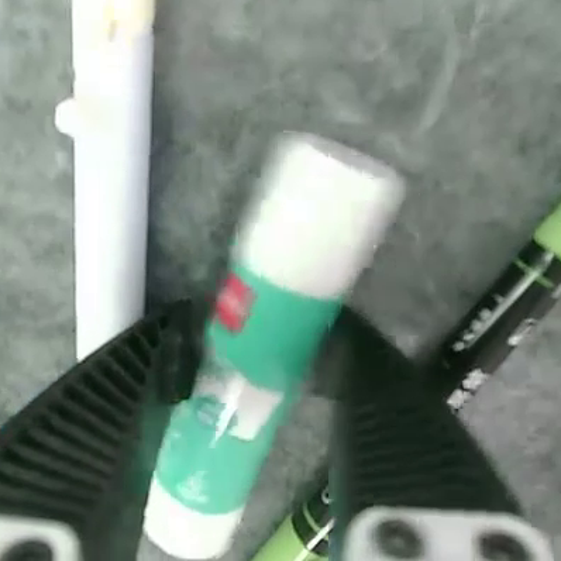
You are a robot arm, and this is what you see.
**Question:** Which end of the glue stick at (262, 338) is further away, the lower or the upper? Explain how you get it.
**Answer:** Ends: upper (343, 145); lower (172, 555)
Axis, lower to upper (right, down, forward): x=0.35, y=-0.85, z=-0.39
Result: Lower.

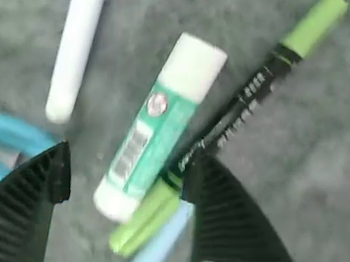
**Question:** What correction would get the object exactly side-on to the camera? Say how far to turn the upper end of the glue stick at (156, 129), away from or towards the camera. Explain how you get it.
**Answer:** Ends: upper (205, 42); lower (108, 218)
Axis, lower to upper (right, down, forward): x=0.48, y=-0.85, z=-0.21
Result: Turn it 14° away from the camera.

